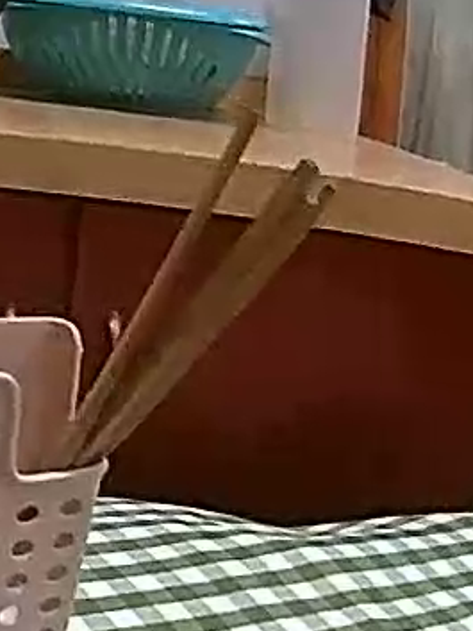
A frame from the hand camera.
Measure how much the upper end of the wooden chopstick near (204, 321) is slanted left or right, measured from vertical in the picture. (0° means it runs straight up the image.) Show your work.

Ends: upper (322, 171); lower (80, 468)
Result: 39 deg right

